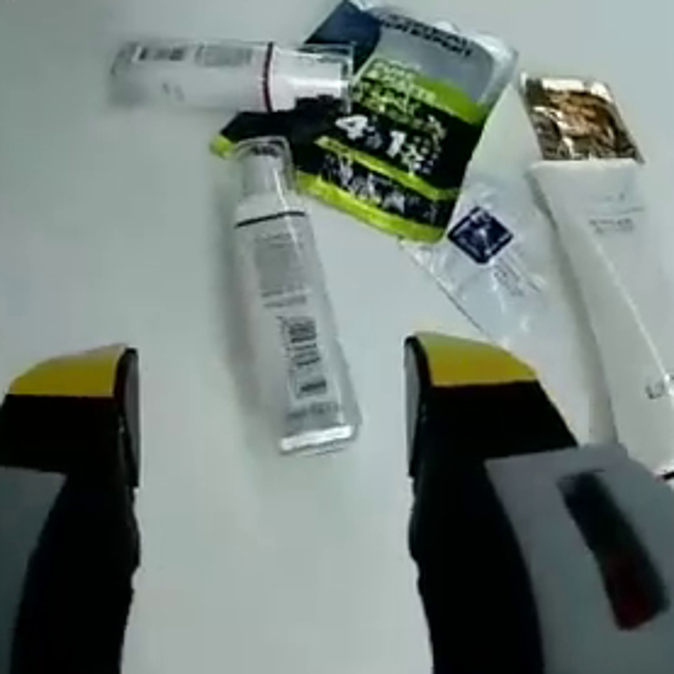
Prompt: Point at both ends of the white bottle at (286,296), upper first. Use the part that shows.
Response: (257,139) and (317,451)

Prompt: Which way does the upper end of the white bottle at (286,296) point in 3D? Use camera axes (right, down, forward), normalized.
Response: (-0.22, -0.91, 0.36)

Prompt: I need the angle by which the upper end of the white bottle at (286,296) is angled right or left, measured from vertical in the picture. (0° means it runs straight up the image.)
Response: Left by 11 degrees.

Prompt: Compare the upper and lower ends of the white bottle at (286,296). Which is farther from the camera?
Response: The upper end.

